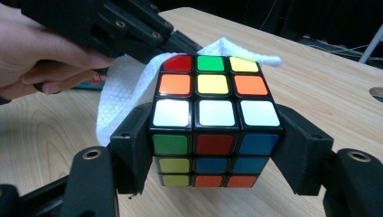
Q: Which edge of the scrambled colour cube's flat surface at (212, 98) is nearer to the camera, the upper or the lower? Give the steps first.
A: Normal (right, down, forward): x=0.04, y=-0.62, z=-0.79
Result: Lower.
